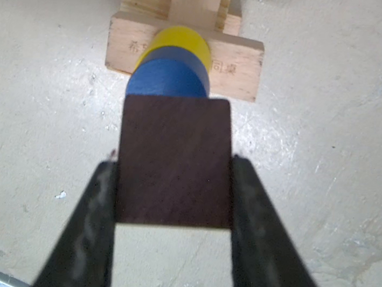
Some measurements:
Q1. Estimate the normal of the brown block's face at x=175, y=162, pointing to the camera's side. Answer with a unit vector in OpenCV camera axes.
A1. (0.02, -0.11, -0.99)

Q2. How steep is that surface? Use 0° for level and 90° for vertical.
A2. 37°.

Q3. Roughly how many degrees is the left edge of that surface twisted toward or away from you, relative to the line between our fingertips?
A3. Away from me by 2°.

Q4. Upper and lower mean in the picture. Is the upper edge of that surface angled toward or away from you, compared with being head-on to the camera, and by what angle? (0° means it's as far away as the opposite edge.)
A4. Away from me by 4°.

